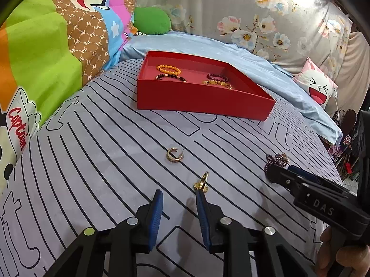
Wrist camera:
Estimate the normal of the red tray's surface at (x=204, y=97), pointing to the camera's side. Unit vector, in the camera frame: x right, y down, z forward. x=0.15, y=0.72, z=-0.68
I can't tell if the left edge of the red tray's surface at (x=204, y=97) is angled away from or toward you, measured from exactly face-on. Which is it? toward
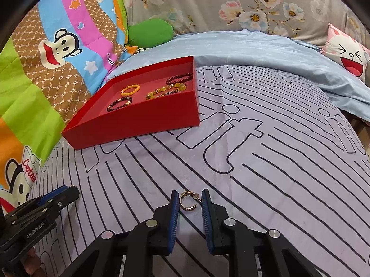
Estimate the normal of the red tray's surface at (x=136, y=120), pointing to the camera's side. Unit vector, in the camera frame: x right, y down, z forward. x=-0.02, y=0.70, z=-0.72
